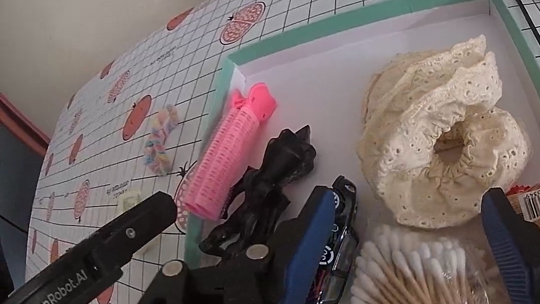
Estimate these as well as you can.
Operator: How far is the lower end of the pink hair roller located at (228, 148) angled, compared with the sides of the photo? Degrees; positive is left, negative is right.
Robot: 26
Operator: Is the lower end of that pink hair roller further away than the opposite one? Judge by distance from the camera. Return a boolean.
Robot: False
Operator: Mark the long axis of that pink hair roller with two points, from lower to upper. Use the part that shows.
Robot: (199, 216) and (263, 83)
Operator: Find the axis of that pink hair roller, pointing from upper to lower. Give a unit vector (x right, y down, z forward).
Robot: [-0.33, 0.77, -0.54]
